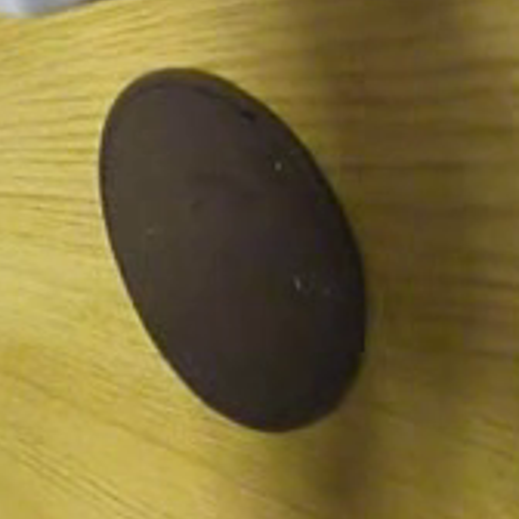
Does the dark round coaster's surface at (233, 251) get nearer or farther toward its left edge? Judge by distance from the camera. Farther
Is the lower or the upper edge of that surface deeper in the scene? Lower
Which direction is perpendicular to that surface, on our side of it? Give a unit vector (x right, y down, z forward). [-0.68, 0.37, -0.64]
